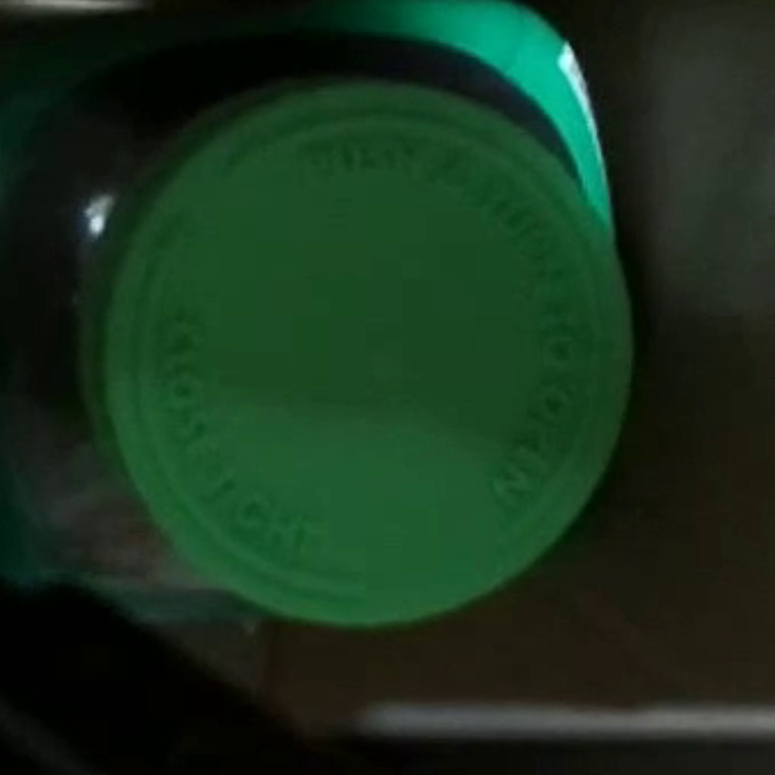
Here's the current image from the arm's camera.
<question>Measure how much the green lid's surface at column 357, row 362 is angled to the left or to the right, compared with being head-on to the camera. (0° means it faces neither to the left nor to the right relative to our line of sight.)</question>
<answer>to the right by 14 degrees</answer>
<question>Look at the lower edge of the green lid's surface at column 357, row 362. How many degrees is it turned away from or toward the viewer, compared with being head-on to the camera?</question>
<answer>away from the viewer by 11 degrees</answer>
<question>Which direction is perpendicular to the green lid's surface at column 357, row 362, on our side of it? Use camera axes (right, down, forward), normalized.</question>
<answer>(0.26, 0.19, -0.95)</answer>
